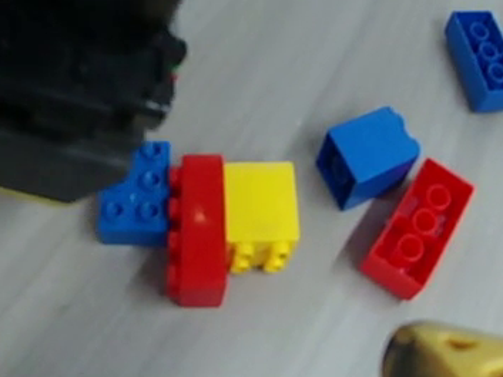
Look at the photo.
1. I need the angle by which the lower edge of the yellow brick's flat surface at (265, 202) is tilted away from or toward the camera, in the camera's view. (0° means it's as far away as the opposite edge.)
Toward by 25 deg
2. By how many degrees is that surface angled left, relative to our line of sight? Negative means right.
-7
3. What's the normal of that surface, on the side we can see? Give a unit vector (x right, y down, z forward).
[0.09, -0.44, -0.89]
